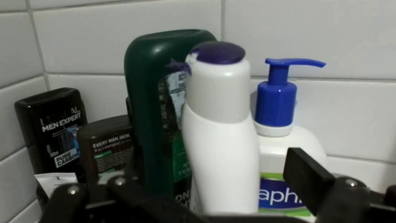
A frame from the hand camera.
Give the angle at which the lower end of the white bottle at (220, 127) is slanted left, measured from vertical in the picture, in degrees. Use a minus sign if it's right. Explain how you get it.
Ends: lower (228, 214); upper (213, 41)
Result: -5
